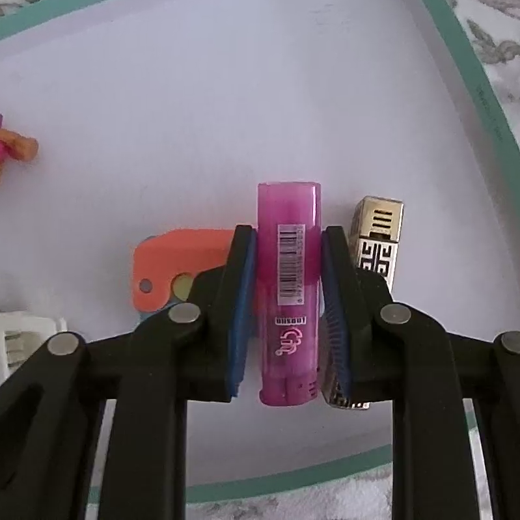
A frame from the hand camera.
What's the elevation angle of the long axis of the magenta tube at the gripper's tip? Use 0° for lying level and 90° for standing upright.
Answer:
16 degrees
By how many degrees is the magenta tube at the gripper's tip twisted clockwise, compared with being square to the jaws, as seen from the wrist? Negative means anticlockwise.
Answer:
0
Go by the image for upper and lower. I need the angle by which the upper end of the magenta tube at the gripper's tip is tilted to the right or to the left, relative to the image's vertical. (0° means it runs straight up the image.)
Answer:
0 degrees
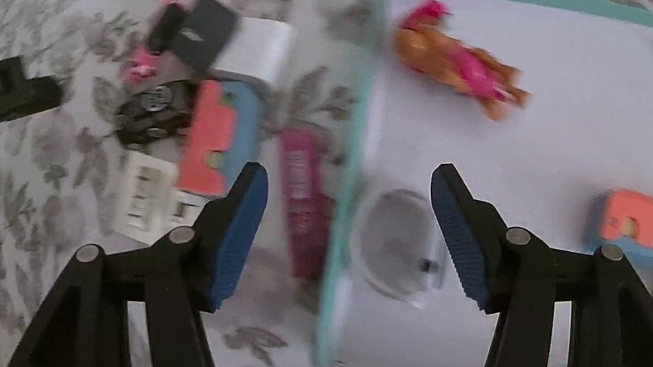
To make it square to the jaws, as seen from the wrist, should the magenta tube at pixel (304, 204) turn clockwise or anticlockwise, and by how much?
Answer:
turn it clockwise by 8 degrees
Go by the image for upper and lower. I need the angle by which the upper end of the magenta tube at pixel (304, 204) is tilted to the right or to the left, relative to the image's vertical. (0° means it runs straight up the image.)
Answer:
to the left by 5 degrees
